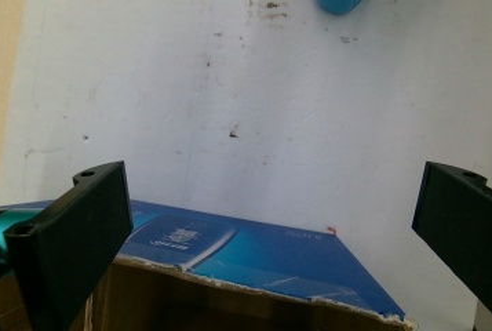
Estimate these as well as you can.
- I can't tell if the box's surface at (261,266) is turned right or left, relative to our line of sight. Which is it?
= Right
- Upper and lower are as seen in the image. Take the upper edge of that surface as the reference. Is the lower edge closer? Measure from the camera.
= Yep
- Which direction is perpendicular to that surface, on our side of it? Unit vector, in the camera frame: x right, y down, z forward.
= x=0.17, y=-0.98, z=-0.01
